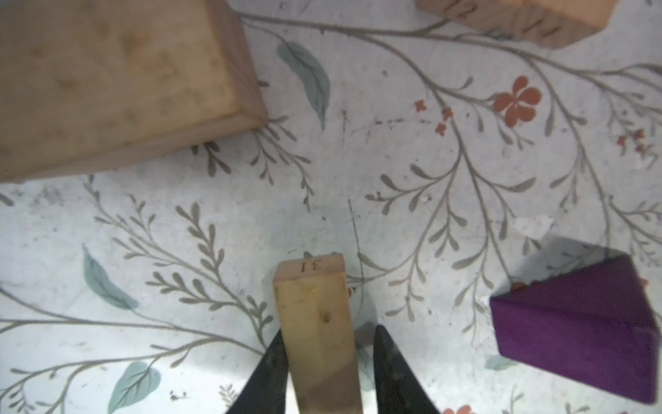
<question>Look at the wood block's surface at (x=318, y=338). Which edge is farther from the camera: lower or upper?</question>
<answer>Lower</answer>
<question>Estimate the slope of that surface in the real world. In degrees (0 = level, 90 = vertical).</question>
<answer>2 degrees</answer>
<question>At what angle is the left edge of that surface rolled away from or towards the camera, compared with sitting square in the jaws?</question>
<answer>Towards by 1 degree</answer>
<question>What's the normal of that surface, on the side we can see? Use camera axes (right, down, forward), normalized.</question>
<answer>x=0.03, y=0.20, z=-0.98</answer>
